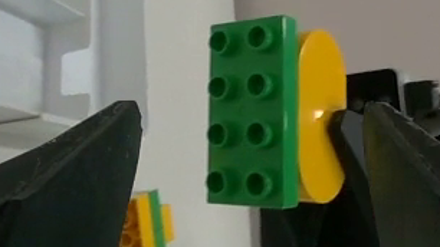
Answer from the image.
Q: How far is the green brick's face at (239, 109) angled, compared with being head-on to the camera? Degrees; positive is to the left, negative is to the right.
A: 29
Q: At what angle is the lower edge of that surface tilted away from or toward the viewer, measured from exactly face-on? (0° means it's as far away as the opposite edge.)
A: 4° toward.
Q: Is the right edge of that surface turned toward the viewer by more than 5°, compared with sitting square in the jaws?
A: Yes.
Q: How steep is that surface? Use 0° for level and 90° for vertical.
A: 78°.
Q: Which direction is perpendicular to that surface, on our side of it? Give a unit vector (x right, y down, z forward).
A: x=-0.52, y=-0.04, z=-0.85
